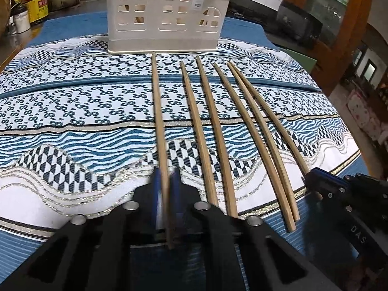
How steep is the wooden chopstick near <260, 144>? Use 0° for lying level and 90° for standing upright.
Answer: 0°.
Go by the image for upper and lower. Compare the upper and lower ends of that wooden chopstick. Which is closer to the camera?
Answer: The lower end.
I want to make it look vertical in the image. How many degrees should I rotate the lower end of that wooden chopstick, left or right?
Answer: Turn it left by 25°.
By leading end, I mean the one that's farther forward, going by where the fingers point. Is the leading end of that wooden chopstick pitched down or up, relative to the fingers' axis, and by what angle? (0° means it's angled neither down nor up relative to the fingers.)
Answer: Up by 39°.
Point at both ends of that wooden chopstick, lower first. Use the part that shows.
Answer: <291, 231> and <213, 63>
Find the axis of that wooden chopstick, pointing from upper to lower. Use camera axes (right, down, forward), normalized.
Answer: (0.25, 0.85, -0.47)
